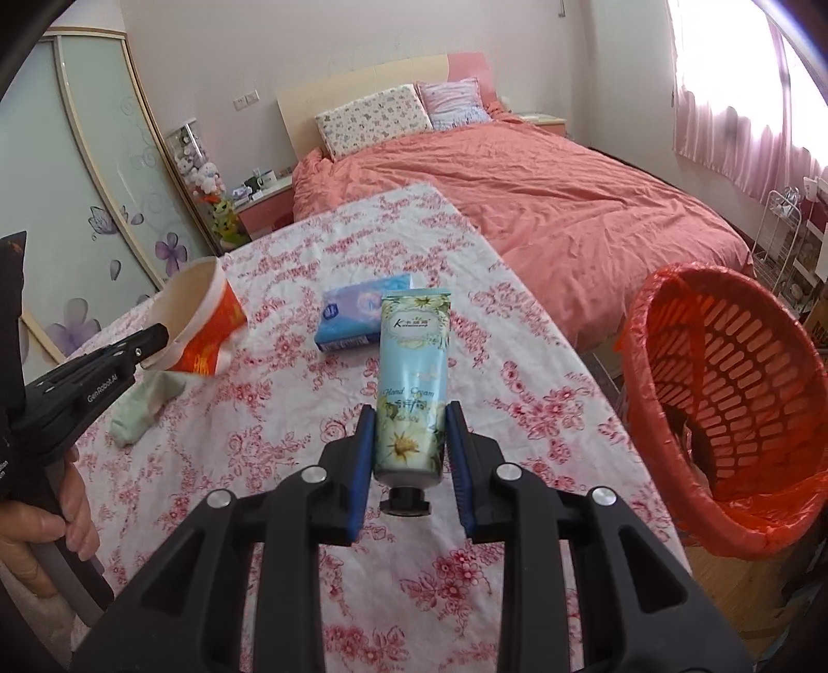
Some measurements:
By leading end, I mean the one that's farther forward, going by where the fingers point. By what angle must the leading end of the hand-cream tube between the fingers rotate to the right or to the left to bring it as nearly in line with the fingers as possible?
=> Turn it to the left by 4 degrees
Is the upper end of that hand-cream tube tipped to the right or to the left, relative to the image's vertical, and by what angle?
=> To the right by 4 degrees
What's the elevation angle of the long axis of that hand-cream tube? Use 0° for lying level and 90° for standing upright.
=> 1 degree
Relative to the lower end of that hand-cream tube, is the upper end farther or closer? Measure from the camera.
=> Farther
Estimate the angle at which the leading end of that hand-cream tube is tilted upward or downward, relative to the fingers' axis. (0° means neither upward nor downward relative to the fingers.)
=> Upward by 33 degrees
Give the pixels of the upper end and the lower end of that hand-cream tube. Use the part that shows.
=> x=419, y=287 and x=403, y=516
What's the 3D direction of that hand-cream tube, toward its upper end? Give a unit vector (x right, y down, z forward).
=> x=0.06, y=-0.74, z=0.67
